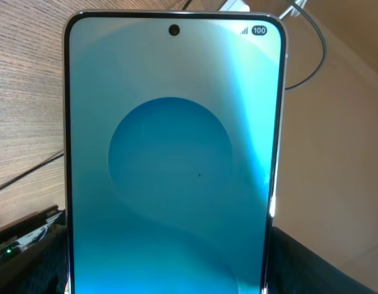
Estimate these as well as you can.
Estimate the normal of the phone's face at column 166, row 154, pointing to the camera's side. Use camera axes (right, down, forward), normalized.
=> [0.09, 0.14, -0.99]
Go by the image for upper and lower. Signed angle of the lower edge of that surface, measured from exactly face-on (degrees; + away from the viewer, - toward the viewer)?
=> 10
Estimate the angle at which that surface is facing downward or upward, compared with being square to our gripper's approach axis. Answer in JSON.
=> {"direction": "up", "degrees": 18}
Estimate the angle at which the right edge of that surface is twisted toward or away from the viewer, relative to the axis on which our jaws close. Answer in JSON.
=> {"direction": "away", "degrees": 1}
